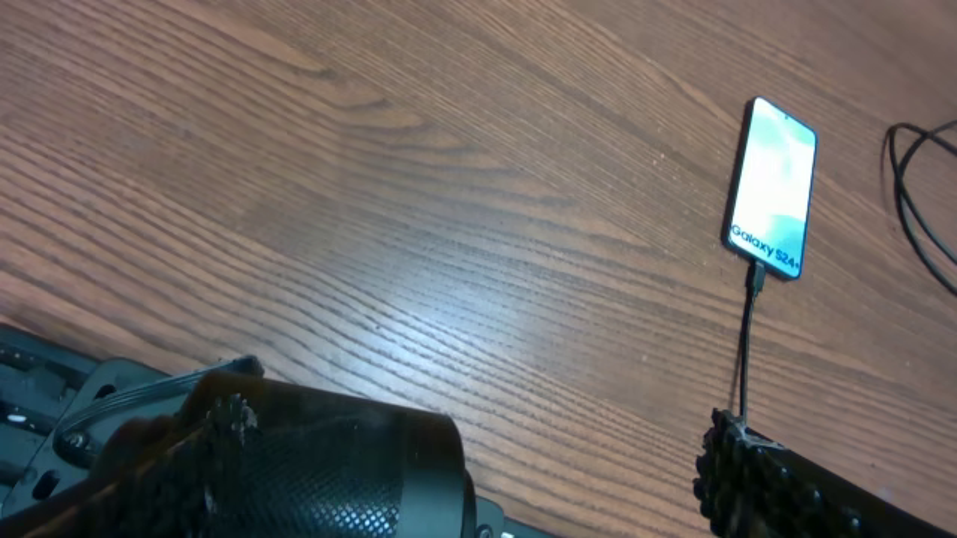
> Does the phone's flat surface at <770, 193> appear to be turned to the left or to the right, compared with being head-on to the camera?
right
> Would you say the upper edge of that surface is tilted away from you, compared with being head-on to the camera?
yes
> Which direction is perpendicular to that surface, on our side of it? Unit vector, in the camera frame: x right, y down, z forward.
(0.30, -0.26, -0.92)
